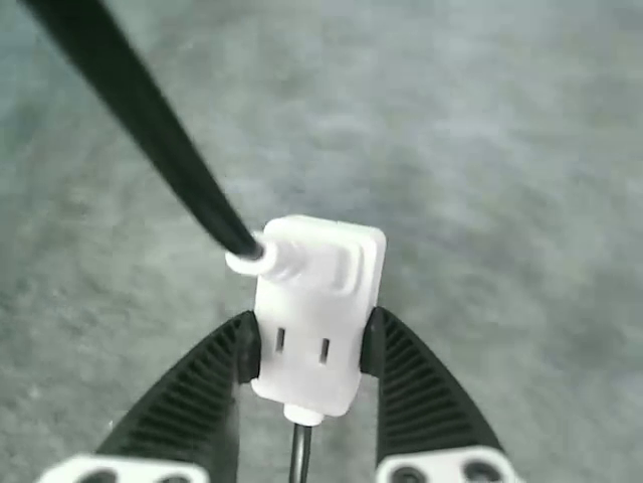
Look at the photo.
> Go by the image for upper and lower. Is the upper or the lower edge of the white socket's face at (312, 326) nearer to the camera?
Upper.
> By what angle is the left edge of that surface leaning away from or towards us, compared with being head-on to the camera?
15° away.
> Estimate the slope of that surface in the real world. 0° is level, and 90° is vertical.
16°.
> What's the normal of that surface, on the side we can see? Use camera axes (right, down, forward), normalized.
x=-0.23, y=0.11, z=-0.97
